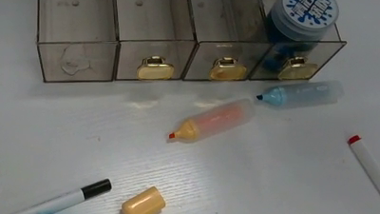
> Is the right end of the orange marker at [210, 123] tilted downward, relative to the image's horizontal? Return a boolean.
False
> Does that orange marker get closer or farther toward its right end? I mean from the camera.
Farther
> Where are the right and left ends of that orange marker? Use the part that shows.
[254, 107] and [168, 138]
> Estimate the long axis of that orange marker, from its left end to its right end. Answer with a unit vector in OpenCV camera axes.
(0.85, -0.28, 0.44)
